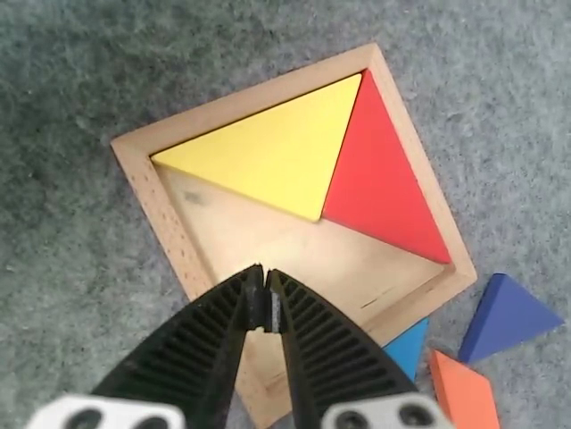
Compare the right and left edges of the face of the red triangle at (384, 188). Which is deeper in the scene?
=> Right.
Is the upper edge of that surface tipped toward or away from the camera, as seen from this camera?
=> Away.
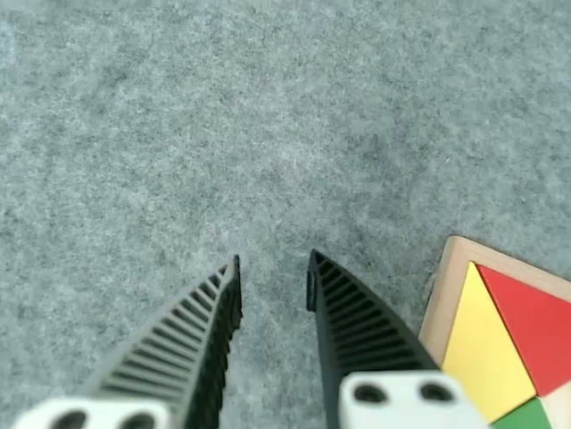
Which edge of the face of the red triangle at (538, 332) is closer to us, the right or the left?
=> Left.
